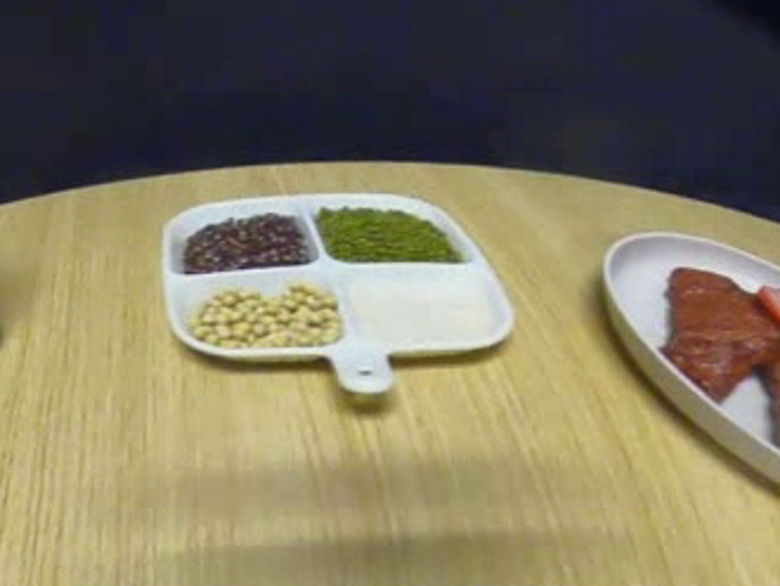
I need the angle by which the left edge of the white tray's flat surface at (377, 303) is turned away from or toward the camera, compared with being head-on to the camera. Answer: 2 deg away from the camera
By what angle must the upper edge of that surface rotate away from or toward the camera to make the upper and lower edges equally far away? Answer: turn it 53 deg toward the camera
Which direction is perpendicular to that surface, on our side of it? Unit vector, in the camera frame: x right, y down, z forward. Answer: [-0.01, -0.81, -0.59]
